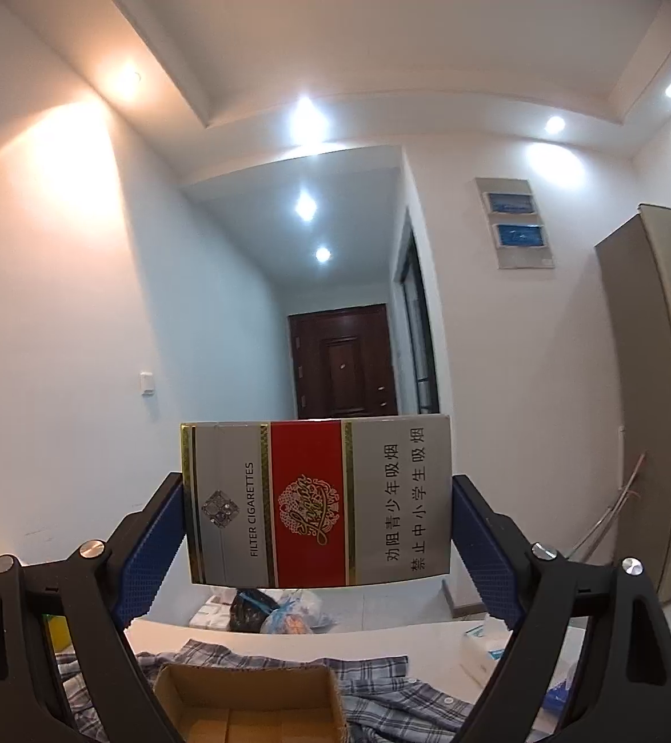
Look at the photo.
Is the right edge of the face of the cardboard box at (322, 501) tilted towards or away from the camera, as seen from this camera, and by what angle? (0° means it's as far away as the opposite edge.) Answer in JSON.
{"direction": "away", "degrees": 1}

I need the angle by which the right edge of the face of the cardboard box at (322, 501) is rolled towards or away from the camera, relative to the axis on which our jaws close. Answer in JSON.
{"direction": "towards", "degrees": 1}

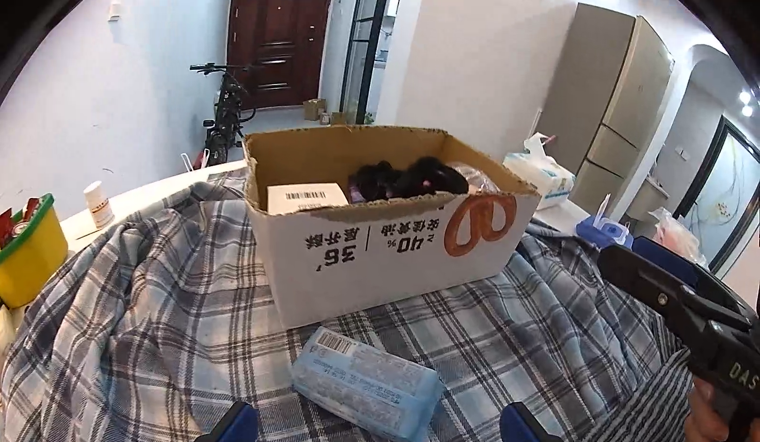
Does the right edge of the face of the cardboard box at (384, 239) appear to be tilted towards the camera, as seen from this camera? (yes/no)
No.

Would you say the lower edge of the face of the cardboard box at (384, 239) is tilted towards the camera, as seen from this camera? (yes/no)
No.

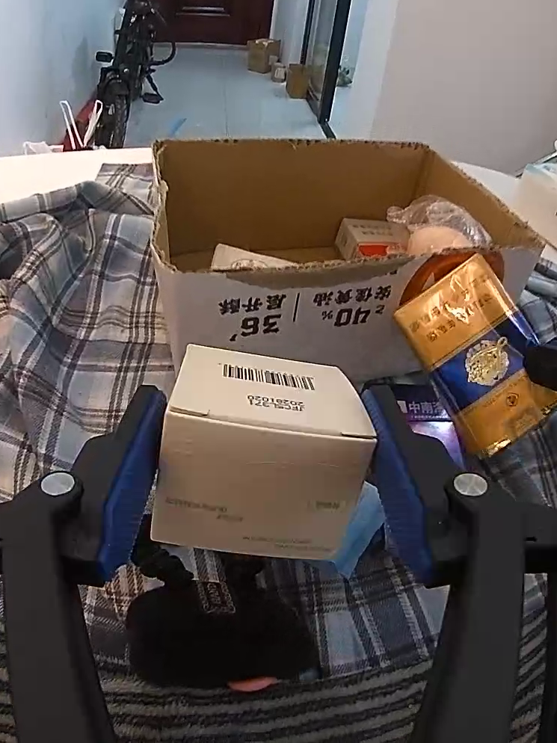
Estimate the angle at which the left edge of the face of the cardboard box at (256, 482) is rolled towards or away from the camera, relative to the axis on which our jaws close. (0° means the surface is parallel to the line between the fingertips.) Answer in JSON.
{"direction": "towards", "degrees": 1}

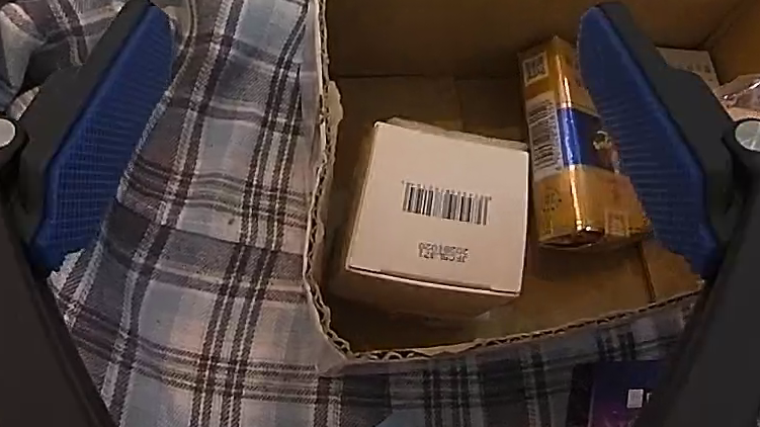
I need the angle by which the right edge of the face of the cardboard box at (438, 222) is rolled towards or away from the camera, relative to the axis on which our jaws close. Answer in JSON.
{"direction": "away", "degrees": 11}

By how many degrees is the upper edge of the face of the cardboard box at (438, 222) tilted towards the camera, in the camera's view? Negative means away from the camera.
-18

